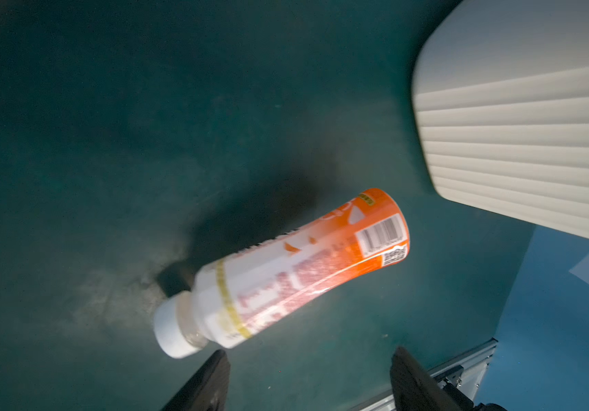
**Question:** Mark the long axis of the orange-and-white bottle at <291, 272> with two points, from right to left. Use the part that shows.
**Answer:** <402, 215> and <157, 341>

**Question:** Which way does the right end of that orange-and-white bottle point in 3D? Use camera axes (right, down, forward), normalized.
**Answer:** [0.91, -0.41, 0.06]

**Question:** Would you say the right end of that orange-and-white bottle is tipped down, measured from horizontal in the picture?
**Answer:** Nope

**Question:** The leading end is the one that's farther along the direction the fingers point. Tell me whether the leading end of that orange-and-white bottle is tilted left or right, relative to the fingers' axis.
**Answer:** Right

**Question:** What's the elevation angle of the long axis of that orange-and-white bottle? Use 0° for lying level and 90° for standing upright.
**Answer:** 13°

